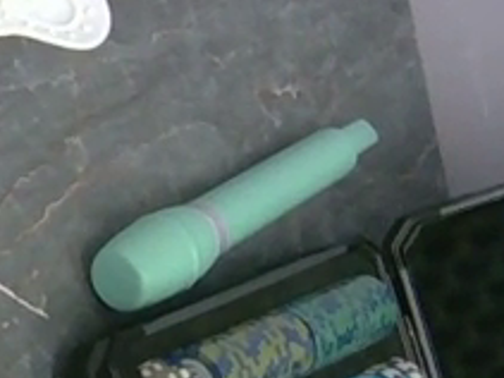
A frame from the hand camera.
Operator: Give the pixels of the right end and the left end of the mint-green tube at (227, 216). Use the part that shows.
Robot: (374, 130) and (96, 293)
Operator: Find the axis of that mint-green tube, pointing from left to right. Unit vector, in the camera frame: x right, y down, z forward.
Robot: (0.50, -0.29, 0.81)
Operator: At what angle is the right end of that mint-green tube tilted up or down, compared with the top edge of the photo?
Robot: 30 degrees up
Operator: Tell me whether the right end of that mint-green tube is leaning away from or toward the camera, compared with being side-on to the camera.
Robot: Away from the camera
